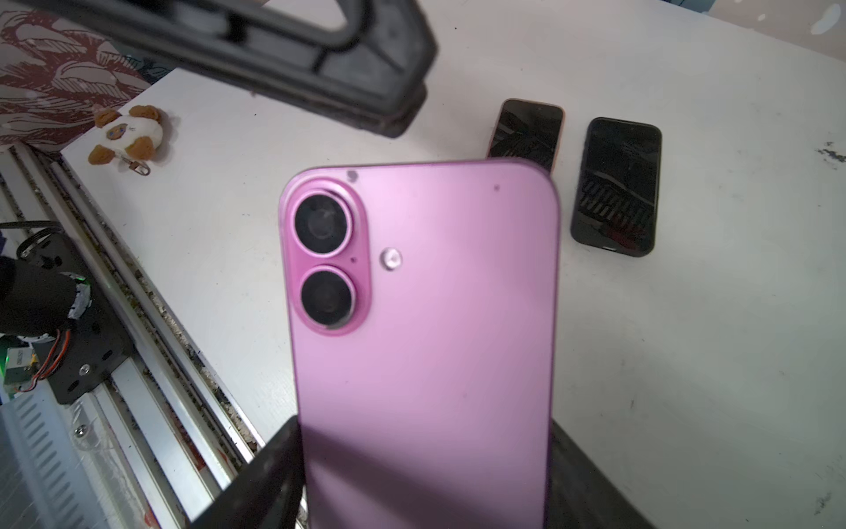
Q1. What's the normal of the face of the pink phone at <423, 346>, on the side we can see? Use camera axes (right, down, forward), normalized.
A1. [-0.08, 0.18, -0.98]

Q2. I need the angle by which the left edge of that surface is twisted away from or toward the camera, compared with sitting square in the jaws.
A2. Away from the camera by 5 degrees.

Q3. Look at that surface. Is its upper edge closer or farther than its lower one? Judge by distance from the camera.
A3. Closer.

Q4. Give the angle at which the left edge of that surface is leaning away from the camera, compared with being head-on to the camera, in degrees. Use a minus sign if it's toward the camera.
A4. 5

